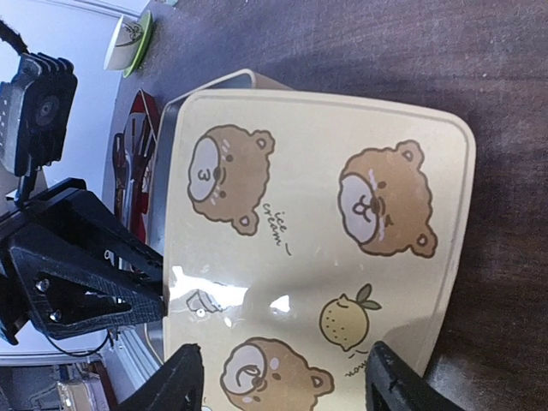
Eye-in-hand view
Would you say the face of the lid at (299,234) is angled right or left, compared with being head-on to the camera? left
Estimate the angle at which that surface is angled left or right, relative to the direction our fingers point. 20 deg left
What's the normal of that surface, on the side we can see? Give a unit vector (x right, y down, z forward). (-0.34, 0.06, -0.94)
